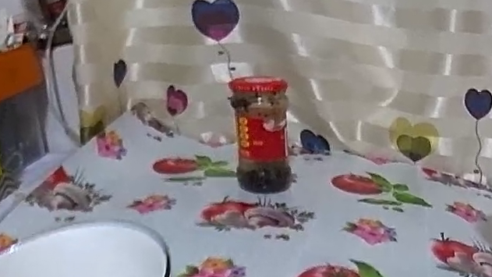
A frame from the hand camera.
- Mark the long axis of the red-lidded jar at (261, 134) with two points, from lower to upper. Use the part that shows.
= (265, 193) and (256, 75)
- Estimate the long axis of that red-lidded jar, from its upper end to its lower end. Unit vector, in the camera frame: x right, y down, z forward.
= x=0.05, y=0.96, z=0.29
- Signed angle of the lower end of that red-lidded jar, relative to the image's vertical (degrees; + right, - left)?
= 4
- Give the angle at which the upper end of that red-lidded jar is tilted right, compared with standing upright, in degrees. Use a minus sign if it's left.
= -1
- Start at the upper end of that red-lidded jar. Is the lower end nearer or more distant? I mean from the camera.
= More distant
